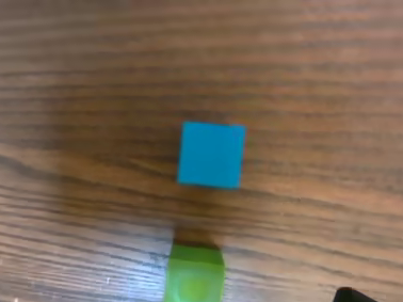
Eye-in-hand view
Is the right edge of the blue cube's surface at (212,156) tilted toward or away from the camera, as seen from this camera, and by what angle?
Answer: Toward the camera by 1°.
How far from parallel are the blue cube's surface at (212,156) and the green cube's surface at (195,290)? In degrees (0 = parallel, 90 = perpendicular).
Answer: 4°.
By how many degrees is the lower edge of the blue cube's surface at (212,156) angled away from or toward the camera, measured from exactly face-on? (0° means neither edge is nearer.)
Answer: Toward the camera by 1°.
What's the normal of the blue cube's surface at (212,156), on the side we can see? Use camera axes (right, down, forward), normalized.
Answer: (-0.04, -0.03, -1.00)
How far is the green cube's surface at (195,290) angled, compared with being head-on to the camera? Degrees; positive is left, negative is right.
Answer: -1
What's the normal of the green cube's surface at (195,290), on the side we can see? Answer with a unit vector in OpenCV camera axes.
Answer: (0.03, -0.04, -1.00)
